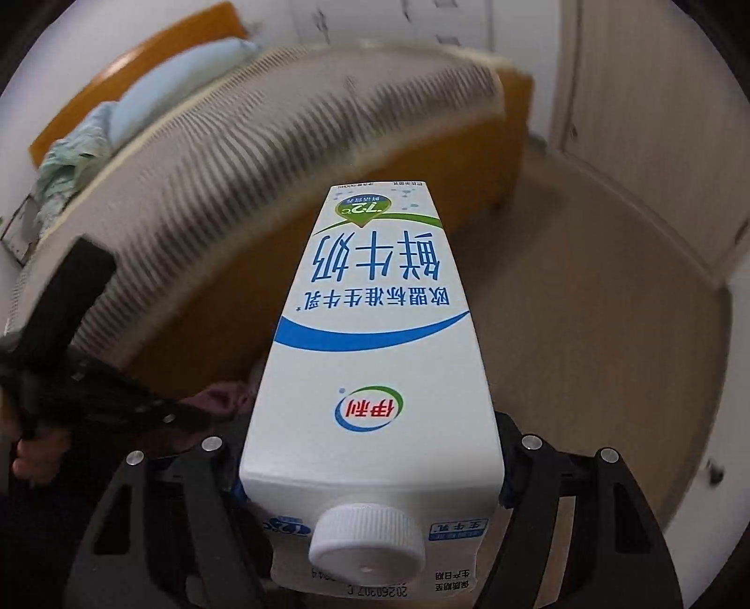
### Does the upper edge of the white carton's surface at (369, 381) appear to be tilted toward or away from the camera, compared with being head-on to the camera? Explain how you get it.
Normal (right, down, forward): [-0.04, -0.72, -0.69]
Result: away from the camera

